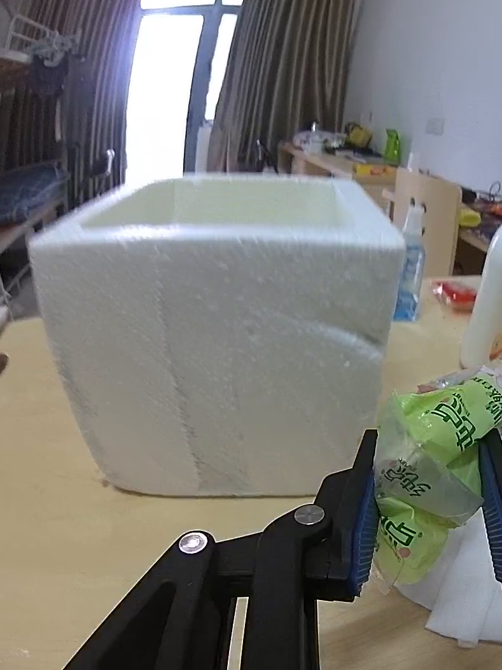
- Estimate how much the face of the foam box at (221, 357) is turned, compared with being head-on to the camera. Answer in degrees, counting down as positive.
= 35
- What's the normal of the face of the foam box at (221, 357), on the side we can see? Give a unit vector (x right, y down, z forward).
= x=-0.06, y=0.52, z=-0.85
